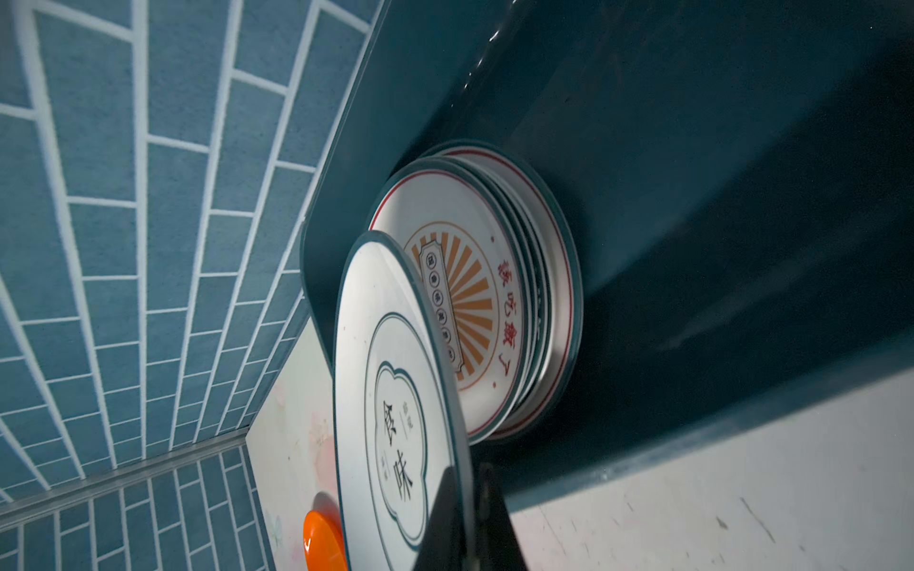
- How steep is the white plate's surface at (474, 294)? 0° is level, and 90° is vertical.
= 5°
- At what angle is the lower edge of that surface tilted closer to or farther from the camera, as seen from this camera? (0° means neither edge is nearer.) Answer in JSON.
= {"direction": "farther", "degrees": 8}
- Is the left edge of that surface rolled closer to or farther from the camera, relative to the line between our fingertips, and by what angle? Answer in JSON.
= {"direction": "farther", "degrees": 48}
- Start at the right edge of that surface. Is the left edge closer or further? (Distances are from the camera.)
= Further
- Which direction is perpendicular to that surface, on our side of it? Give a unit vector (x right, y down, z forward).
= x=-0.74, y=0.08, z=-0.66
